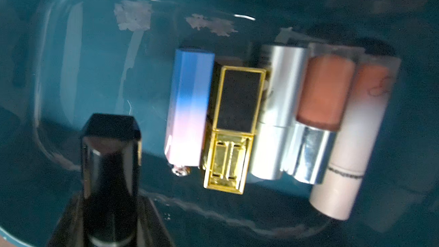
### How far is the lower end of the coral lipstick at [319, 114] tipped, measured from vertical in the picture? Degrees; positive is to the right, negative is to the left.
-16

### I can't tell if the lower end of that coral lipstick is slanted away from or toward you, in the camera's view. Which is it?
Away from me.

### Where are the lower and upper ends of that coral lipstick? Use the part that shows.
[299, 181] and [339, 45]

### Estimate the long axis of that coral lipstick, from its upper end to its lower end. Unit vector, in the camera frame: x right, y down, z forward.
x=-0.24, y=0.94, z=0.25

